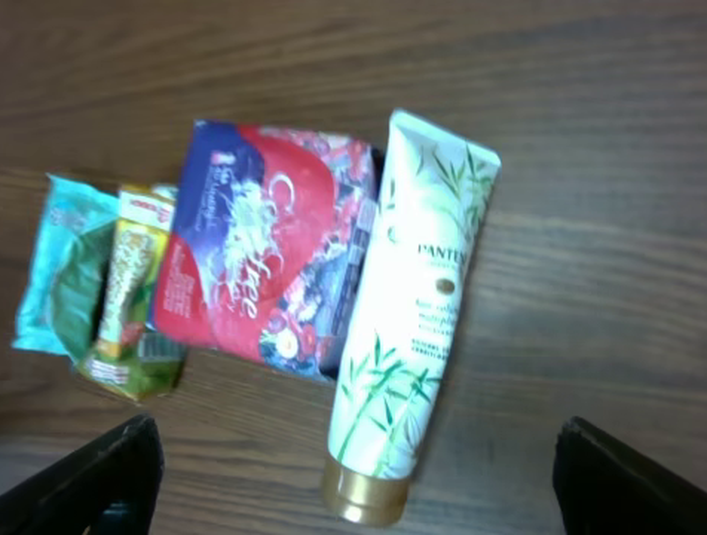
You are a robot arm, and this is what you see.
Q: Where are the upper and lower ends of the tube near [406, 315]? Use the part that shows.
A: [452, 119] and [358, 523]
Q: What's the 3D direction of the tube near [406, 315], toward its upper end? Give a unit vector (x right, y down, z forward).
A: [0.23, -0.97, 0.02]
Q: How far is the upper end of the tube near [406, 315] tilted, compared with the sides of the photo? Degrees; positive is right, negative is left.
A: 13
